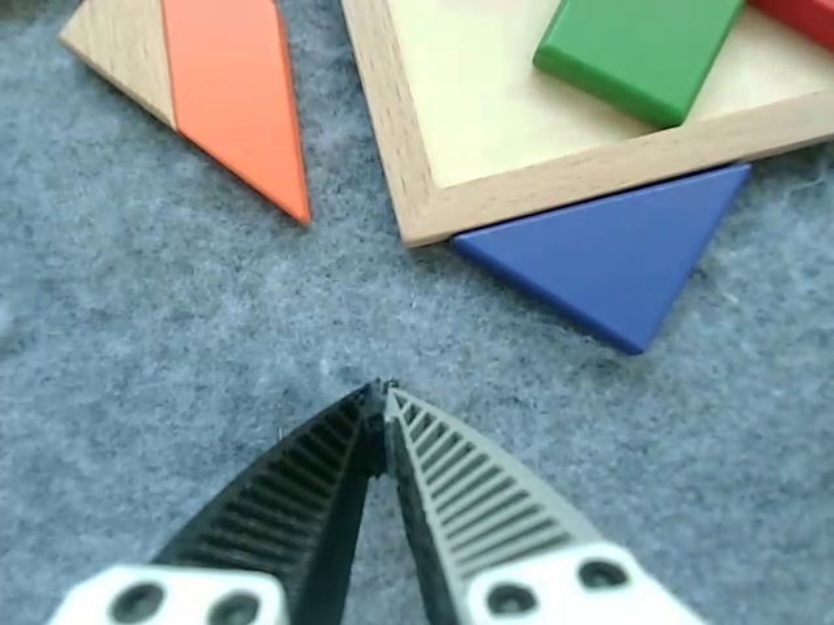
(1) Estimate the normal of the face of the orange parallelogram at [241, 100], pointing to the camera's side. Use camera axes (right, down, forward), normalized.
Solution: [-0.01, -0.03, -1.00]
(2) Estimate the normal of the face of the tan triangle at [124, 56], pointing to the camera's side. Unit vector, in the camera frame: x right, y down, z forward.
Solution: [-0.02, -0.03, -1.00]
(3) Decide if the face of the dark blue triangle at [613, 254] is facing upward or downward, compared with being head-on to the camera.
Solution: upward
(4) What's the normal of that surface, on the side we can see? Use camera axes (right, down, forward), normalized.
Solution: [-0.03, -0.09, -1.00]
